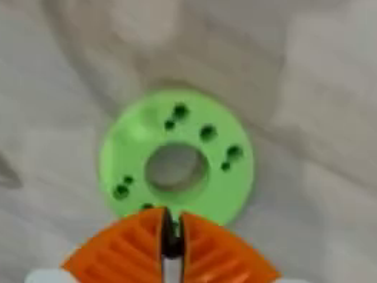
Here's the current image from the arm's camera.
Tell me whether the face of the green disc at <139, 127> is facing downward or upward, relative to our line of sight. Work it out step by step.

Normal (right, down, forward): x=0.07, y=0.34, z=-0.94
Result: Down.

